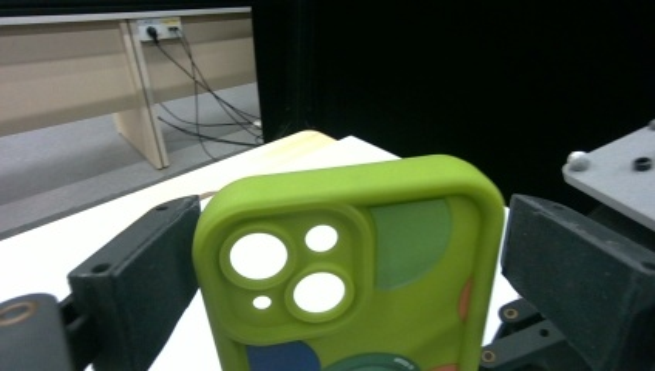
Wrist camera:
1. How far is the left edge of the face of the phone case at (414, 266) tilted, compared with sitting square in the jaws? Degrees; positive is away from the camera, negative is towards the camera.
-6
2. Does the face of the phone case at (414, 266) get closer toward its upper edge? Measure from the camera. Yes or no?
yes
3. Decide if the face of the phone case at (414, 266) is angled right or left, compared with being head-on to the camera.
right
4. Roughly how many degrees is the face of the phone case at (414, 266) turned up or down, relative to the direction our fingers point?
0°
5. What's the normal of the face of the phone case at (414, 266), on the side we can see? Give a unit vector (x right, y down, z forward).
[0.11, 0.29, -0.95]
